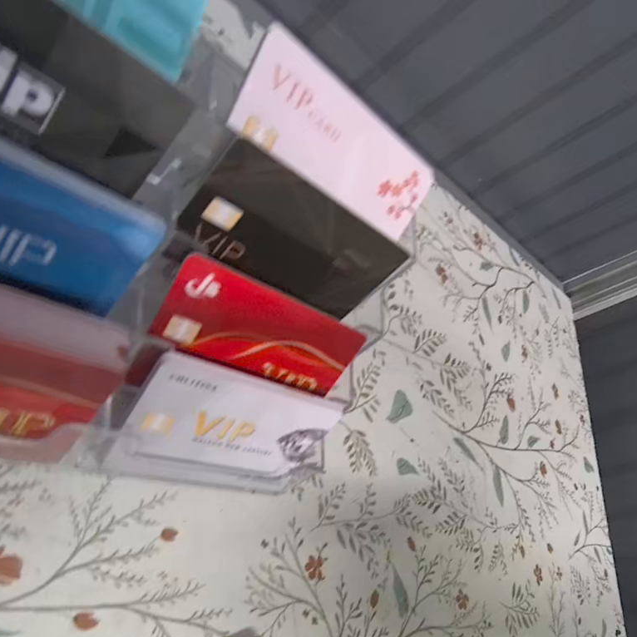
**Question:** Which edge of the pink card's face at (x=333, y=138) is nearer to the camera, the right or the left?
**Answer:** the left edge

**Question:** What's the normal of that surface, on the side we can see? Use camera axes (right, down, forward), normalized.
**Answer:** [0.46, 0.45, -0.77]

